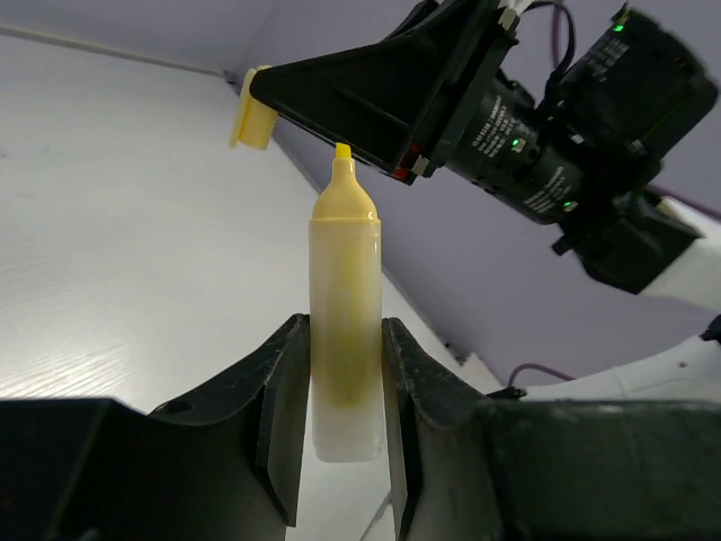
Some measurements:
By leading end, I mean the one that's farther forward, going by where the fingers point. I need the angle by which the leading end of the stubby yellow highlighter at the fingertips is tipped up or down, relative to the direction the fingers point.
Up by 42 deg
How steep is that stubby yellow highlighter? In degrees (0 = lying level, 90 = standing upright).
37 deg
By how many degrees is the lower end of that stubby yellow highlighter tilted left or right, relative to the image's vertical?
Right by 1 deg
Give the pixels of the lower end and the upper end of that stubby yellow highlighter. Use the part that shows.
[350, 461] and [342, 143]
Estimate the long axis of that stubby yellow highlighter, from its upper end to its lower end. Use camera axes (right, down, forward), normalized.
(0.02, 1.00, 0.04)
